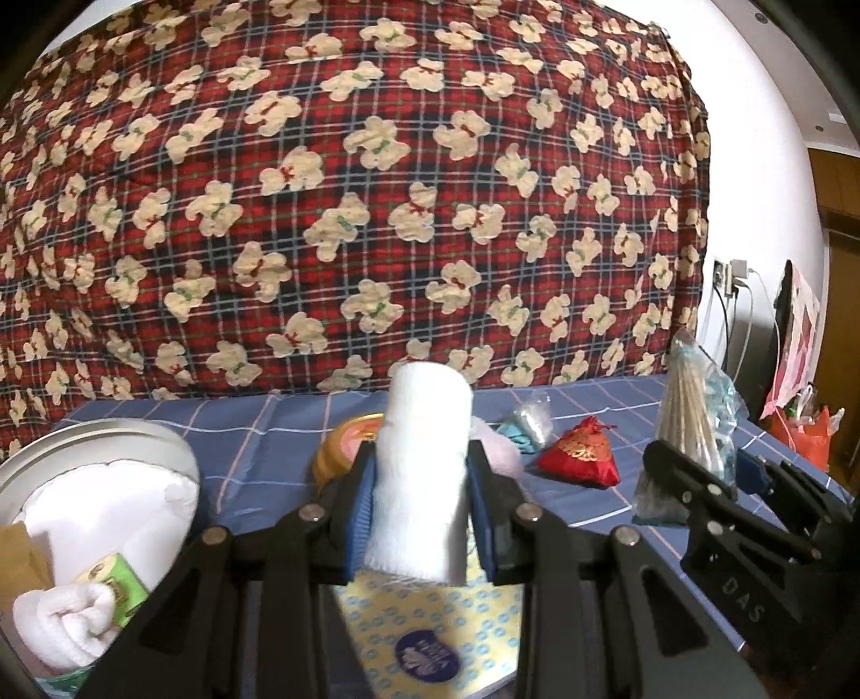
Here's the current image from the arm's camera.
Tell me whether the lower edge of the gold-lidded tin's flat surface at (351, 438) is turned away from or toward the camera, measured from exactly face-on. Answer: Toward the camera
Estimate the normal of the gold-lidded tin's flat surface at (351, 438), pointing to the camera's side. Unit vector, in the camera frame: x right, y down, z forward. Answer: (0.06, -0.95, -0.32)
